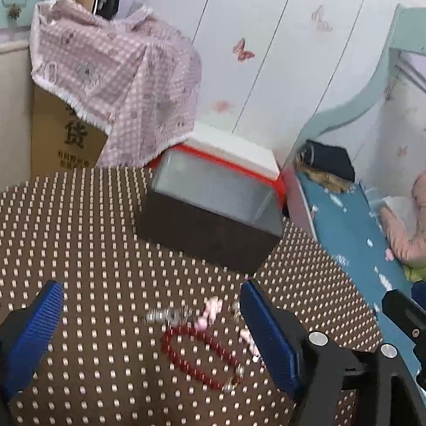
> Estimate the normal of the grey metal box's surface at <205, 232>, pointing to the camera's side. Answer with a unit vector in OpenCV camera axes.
x=-0.07, y=0.60, z=-0.80
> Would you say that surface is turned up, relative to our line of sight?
No.
